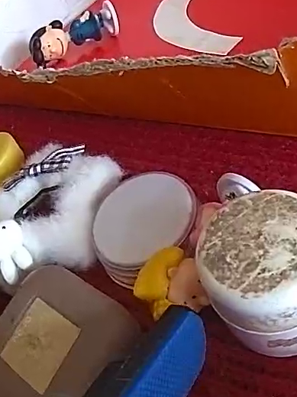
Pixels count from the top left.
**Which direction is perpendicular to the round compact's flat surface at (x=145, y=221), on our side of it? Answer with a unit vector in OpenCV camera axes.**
[-0.38, -0.61, -0.70]

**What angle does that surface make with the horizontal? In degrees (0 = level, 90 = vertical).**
1 degree

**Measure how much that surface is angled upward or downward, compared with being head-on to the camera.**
38 degrees upward

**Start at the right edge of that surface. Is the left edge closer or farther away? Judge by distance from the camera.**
farther away

